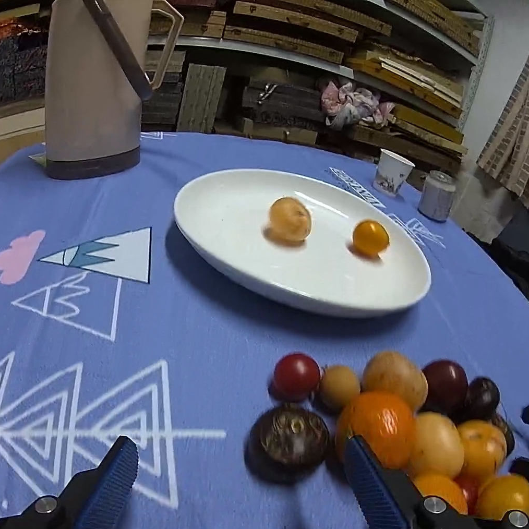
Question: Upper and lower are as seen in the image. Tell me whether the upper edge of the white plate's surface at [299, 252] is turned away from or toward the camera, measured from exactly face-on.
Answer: away from the camera

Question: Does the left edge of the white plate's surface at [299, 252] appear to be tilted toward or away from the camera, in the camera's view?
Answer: toward the camera

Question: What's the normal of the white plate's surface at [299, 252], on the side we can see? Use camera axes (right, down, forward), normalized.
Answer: [0.22, -0.80, -0.56]

